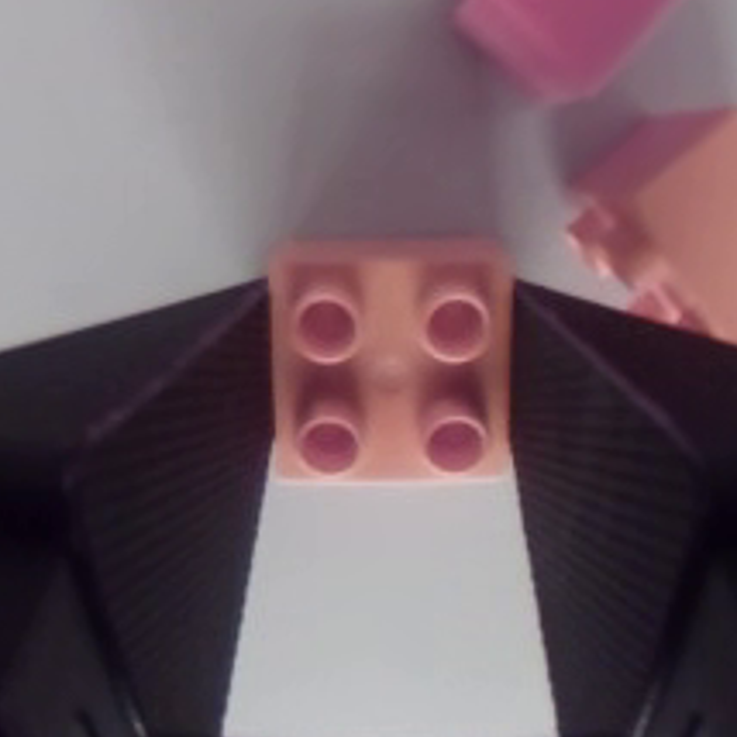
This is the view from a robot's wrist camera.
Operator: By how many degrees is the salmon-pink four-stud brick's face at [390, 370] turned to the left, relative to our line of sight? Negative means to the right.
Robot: 0
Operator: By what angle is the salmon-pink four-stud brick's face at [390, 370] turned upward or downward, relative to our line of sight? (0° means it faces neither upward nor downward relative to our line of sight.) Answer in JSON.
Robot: {"direction": "down", "degrees": 19}
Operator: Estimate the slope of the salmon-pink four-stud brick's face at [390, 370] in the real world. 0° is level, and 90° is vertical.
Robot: 3 deg
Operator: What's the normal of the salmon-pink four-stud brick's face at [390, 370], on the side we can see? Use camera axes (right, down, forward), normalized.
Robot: [-0.03, 0.32, -0.95]
